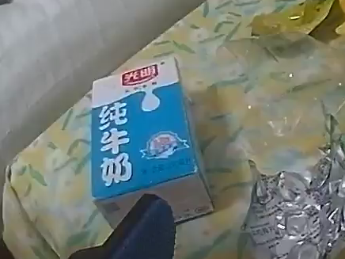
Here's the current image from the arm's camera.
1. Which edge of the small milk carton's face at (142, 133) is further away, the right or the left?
Left.
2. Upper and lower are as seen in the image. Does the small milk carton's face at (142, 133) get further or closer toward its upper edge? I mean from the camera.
Further.
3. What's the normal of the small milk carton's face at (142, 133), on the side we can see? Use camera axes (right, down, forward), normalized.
(-0.28, -0.67, -0.68)
